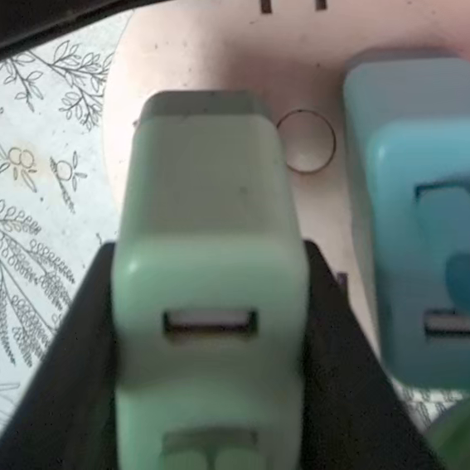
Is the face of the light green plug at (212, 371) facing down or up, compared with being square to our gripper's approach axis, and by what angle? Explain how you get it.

Normal (right, down, forward): [0.04, 0.56, -0.83]
Fingers: [-0.04, -0.78, 0.62]
Result: up by 18 degrees

